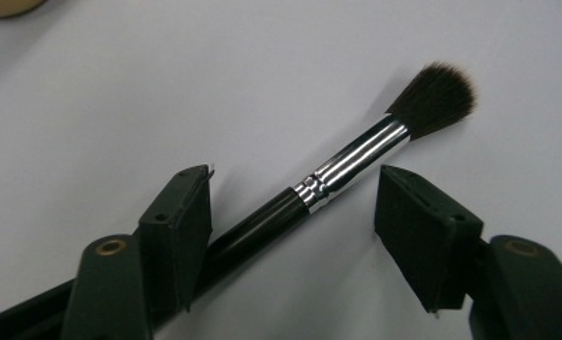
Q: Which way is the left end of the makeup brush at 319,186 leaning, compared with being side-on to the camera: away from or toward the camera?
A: toward the camera
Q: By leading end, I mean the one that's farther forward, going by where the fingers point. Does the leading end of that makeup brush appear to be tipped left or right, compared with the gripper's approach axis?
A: right
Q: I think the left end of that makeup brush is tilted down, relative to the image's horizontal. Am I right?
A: yes
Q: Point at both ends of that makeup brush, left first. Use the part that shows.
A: 189,281 and 466,77
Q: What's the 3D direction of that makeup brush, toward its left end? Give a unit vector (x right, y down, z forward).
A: [-0.80, 0.57, -0.17]
